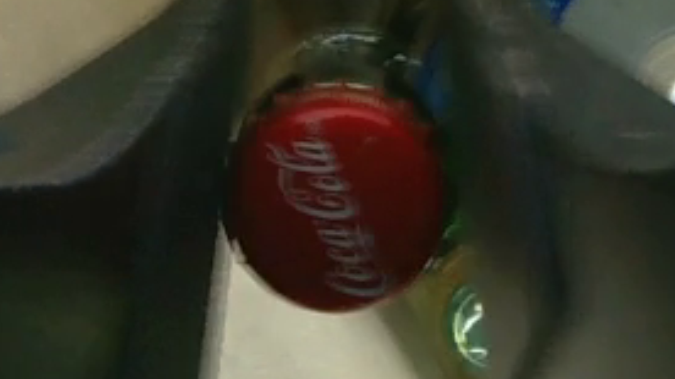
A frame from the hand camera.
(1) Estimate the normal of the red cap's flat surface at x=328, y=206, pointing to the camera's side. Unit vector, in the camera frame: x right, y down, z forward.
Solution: [-0.02, 0.51, -0.86]
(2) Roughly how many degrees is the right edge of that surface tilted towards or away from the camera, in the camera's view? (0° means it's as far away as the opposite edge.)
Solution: Towards the camera by 2°
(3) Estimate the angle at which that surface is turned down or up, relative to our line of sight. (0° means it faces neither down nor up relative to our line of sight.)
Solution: Down by 32°
